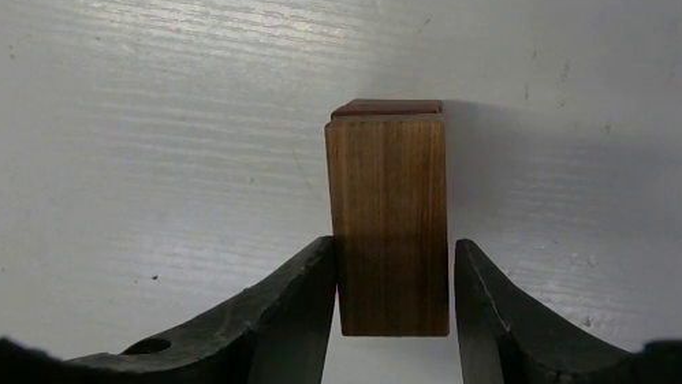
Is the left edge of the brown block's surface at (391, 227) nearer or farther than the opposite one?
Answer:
Farther
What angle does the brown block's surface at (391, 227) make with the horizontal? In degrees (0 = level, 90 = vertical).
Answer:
2°
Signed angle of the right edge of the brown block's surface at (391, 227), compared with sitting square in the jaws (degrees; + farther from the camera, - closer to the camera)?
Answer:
-5
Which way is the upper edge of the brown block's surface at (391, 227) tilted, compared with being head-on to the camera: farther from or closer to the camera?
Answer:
Closer
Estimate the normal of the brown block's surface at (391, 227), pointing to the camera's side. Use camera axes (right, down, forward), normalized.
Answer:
[-0.22, 0.27, -0.94]
